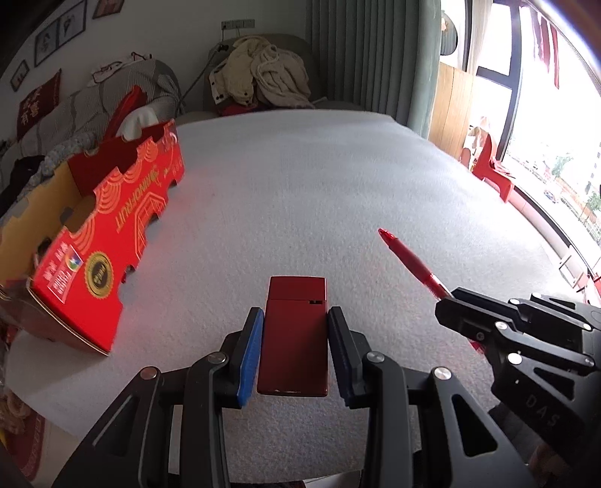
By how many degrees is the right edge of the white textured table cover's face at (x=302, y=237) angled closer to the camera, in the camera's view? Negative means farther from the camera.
-2
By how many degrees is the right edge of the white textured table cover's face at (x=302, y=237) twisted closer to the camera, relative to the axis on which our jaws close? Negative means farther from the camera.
1
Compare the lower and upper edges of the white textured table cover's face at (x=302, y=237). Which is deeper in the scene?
upper
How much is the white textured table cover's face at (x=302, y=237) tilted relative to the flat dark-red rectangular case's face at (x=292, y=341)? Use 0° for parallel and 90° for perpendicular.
6°
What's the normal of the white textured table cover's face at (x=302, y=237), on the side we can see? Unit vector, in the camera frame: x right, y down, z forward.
(0.02, -0.72, -0.69)
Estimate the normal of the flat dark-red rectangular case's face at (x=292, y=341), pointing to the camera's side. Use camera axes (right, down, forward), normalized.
(0.01, -0.64, -0.77)
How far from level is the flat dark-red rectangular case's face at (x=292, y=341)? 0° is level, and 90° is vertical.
6°
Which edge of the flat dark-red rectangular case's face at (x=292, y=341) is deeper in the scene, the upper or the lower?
upper
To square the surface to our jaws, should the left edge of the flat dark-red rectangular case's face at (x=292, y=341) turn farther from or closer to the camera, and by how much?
turn it closer to the camera by 1°
